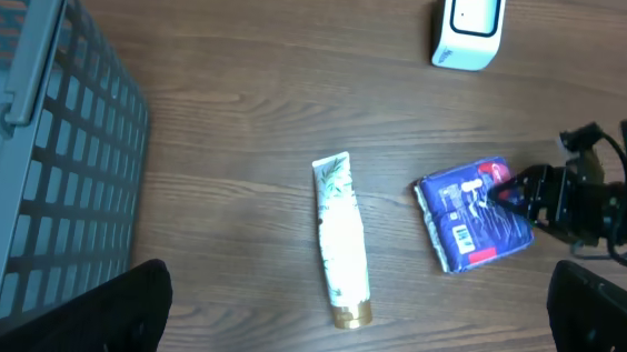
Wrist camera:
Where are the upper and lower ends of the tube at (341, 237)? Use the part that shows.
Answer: (328, 154) and (355, 328)
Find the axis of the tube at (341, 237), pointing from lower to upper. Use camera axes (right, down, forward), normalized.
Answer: (-0.15, -0.98, 0.11)
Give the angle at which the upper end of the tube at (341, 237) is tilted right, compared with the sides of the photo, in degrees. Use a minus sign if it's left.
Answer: -9
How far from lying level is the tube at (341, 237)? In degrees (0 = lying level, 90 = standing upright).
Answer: 3 degrees.
